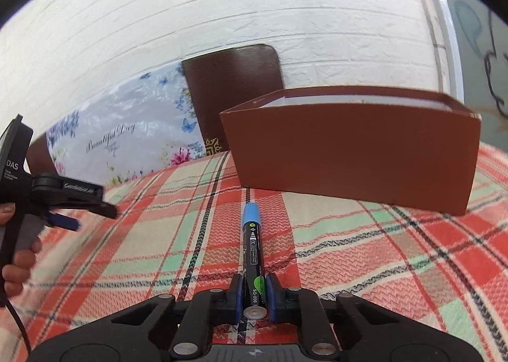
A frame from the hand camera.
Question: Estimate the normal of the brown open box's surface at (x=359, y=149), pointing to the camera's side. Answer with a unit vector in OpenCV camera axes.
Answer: (-0.50, 0.52, -0.69)

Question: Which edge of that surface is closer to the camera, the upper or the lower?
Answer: Upper

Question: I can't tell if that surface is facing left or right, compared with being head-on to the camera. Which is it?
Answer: Left

